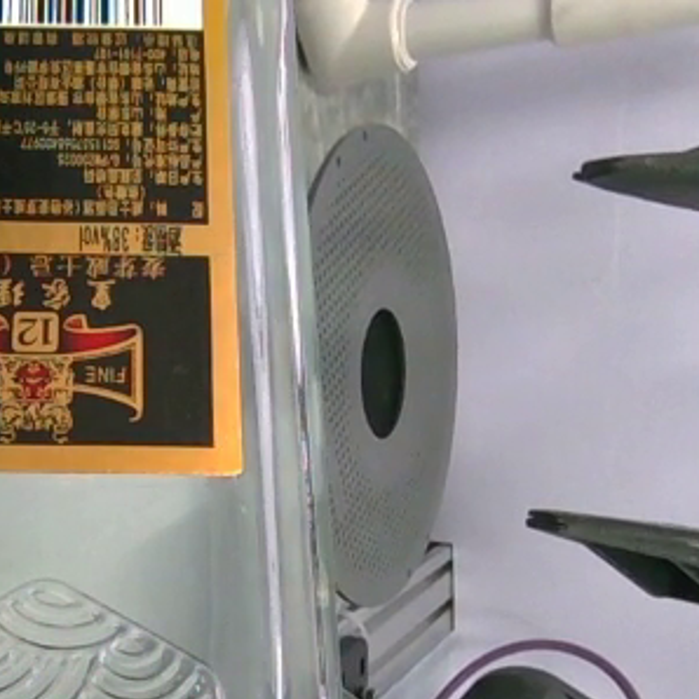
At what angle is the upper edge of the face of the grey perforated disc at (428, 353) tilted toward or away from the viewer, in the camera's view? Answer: 2 degrees away
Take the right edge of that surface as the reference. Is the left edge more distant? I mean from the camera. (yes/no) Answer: no
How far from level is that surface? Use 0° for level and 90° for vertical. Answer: 0 degrees
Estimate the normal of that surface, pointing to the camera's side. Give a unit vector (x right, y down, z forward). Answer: (0.93, -0.02, -0.37)
